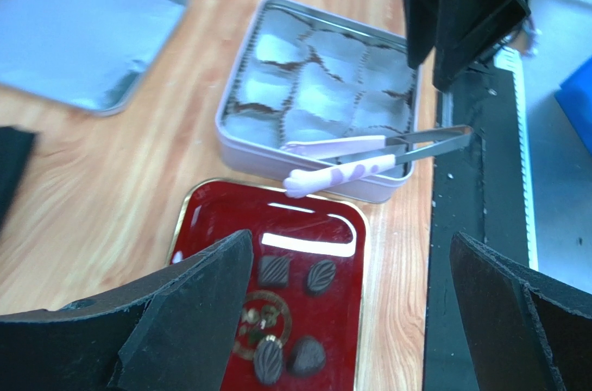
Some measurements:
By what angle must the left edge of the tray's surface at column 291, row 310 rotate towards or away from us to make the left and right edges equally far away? turn it 5° away from us
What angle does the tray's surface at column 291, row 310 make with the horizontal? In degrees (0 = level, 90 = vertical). 0°
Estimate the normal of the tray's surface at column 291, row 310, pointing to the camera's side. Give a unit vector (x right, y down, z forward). (0.10, -0.37, -0.93)
